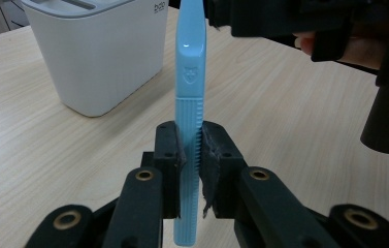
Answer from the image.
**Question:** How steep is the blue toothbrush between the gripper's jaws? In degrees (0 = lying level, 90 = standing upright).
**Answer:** 65°

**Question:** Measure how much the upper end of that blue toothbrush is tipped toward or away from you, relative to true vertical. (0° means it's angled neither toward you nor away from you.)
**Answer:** away by 22°

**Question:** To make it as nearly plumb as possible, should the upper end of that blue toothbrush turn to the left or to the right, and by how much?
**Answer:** turn it right by 12°

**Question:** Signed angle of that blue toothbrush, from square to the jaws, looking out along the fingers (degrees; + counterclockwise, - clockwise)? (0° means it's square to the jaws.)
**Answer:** 2

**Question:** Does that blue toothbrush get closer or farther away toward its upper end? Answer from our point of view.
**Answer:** closer

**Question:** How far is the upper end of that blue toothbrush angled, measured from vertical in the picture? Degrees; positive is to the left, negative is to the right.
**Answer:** 0

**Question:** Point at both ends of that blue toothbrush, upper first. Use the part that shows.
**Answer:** 191,0 and 189,246

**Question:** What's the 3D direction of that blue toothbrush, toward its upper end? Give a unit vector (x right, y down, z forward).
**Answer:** (0.01, -0.93, -0.37)

